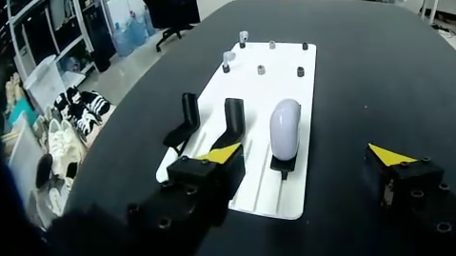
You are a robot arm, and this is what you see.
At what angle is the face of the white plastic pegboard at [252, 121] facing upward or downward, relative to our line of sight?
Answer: Up by 41 degrees
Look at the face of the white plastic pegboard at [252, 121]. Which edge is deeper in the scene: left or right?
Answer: Left
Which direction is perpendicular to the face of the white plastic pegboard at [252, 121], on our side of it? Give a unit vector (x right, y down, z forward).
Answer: (-0.25, -0.62, -0.75)
